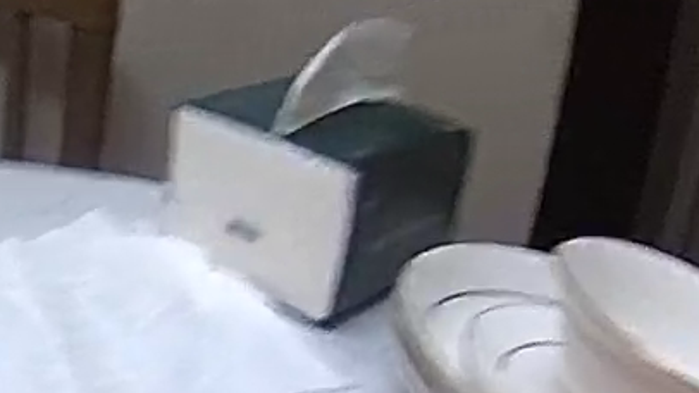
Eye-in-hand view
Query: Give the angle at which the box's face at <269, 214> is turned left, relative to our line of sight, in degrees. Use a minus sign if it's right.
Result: 30
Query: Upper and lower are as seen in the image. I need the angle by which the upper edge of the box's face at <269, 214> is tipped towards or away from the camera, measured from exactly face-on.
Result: towards by 13 degrees
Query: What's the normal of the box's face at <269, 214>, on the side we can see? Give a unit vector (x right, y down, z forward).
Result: x=-0.43, y=0.18, z=-0.88
